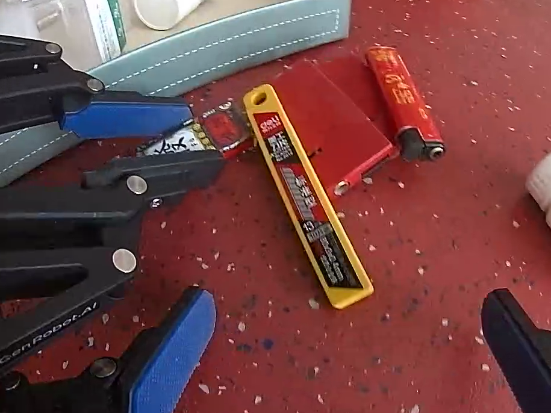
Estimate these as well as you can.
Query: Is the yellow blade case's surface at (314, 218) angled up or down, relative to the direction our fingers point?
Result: up
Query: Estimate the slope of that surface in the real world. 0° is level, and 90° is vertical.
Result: 23 degrees
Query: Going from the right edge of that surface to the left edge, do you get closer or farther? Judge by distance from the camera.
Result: farther
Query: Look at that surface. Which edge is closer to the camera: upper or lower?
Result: the lower edge
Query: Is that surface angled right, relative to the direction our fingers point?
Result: no
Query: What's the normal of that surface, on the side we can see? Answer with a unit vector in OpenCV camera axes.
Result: [-0.37, -0.33, -0.87]
